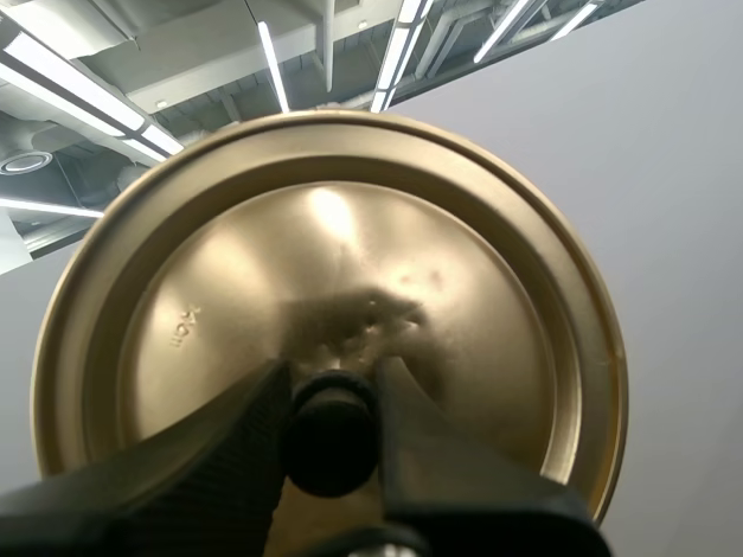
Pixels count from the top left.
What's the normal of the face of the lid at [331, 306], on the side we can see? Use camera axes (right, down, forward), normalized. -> x=0.03, y=-0.04, z=-1.00
